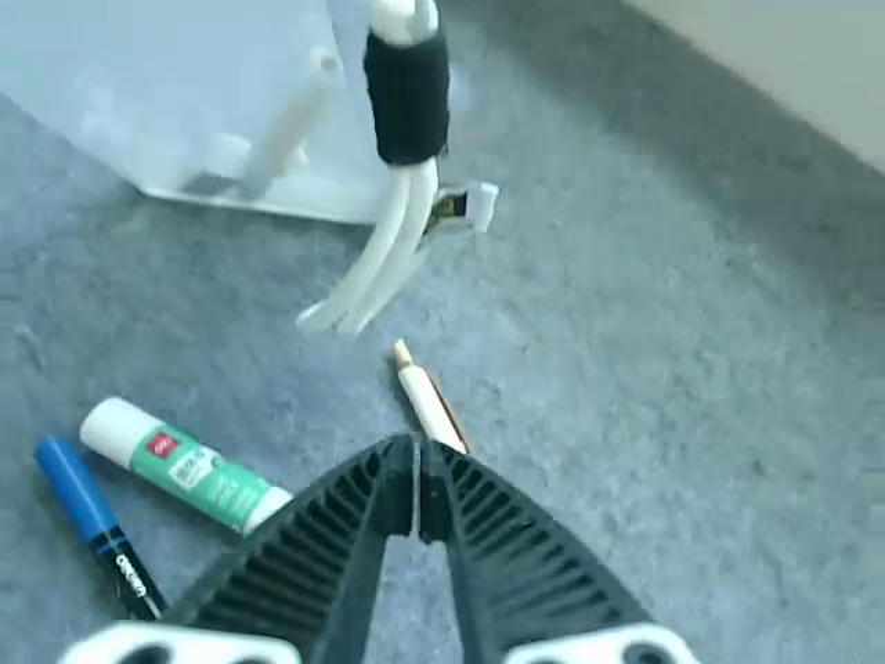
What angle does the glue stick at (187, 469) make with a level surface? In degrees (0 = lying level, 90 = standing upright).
1 degree

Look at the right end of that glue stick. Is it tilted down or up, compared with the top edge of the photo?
down

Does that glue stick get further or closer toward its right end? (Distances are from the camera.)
closer

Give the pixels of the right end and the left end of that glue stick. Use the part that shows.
(277, 520) and (89, 413)

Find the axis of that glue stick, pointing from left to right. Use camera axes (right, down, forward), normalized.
(0.88, 0.46, -0.14)

